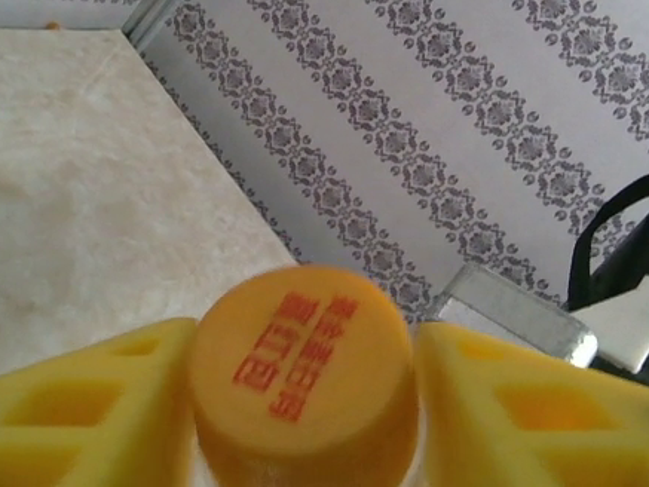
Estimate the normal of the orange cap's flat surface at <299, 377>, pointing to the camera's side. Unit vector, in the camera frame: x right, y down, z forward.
[-0.04, -0.64, -0.77]
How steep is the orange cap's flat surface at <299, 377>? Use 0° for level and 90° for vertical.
45 degrees
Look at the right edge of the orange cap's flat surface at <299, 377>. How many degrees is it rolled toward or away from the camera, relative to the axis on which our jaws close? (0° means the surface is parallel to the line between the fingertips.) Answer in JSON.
{"direction": "toward", "degrees": 4}
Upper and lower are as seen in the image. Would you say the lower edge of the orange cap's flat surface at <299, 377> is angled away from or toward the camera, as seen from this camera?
Toward
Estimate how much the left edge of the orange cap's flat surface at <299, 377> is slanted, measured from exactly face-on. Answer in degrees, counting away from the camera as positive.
5
